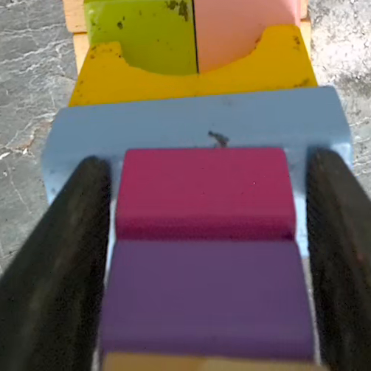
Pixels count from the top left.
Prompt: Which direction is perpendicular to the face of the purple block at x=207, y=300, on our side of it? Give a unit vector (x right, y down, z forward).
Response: [-0.02, -0.63, -0.78]

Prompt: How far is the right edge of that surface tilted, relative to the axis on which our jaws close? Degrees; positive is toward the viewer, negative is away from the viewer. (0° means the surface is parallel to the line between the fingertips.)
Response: 0

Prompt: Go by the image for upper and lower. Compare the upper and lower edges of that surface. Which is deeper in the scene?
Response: the upper edge

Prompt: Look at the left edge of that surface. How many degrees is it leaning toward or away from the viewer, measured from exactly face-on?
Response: 0 deg

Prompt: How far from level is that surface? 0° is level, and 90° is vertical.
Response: 85 deg

